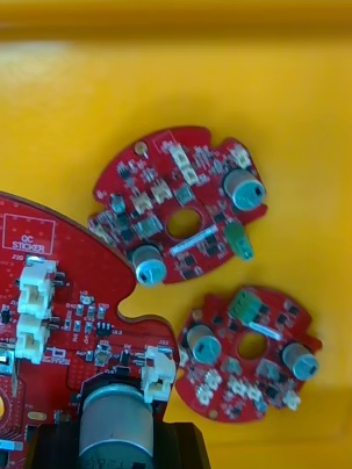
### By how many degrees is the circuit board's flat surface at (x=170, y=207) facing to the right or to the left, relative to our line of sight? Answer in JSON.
{"direction": "right", "degrees": 14}

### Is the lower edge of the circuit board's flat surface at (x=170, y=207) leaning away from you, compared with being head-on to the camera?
yes

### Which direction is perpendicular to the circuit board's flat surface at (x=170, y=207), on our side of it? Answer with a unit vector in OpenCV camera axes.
[0.23, 0.50, -0.83]

